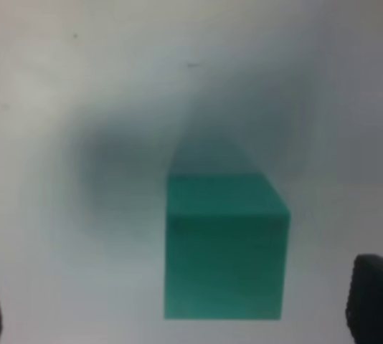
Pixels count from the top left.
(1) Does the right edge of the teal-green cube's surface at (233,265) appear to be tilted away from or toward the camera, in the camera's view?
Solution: Away
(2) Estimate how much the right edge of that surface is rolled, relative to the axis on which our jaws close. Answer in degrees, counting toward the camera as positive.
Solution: 1
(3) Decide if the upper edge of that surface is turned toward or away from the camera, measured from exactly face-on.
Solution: Toward
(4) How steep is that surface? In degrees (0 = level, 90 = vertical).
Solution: 4 degrees
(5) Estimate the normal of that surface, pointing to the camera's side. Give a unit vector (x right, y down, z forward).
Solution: [0.09, 0.20, -0.97]
